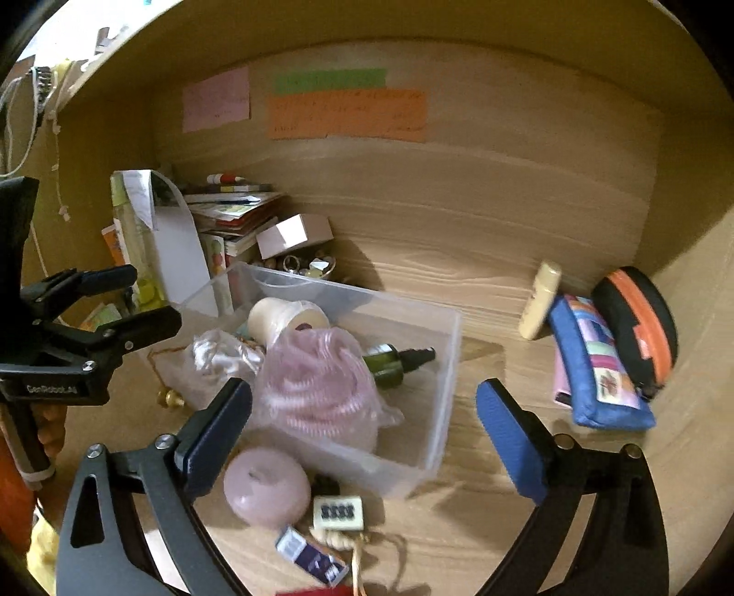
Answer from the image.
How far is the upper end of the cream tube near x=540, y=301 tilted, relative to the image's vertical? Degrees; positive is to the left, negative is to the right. -20
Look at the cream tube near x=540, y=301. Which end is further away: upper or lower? the lower end
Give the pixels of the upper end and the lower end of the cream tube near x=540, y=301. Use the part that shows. x=553, y=262 and x=524, y=339
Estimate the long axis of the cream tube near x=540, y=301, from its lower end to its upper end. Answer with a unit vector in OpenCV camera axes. x=0.00, y=-0.82, z=-0.57
